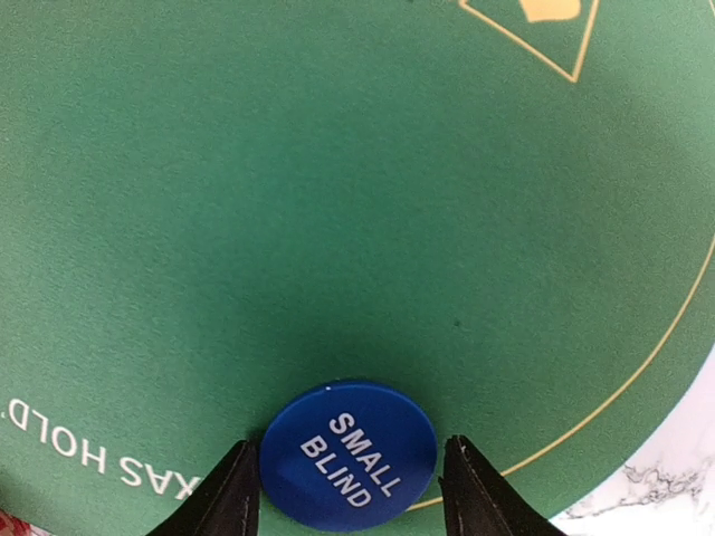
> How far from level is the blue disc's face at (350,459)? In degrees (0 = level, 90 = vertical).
2°
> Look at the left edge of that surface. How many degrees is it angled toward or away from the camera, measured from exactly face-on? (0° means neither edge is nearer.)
7° toward the camera
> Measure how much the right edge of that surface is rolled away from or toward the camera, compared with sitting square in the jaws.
5° away from the camera
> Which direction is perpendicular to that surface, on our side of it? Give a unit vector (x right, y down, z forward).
x=0.12, y=0.06, z=-0.99
